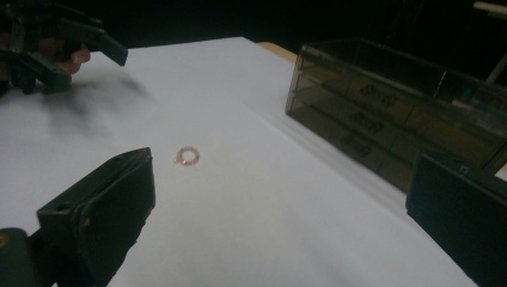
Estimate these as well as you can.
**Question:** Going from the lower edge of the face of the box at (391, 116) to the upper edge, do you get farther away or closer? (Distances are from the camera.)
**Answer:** Closer

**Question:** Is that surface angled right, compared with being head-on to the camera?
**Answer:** Nope

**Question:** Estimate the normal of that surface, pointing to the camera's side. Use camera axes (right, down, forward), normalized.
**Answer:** x=-0.75, y=0.28, z=-0.59

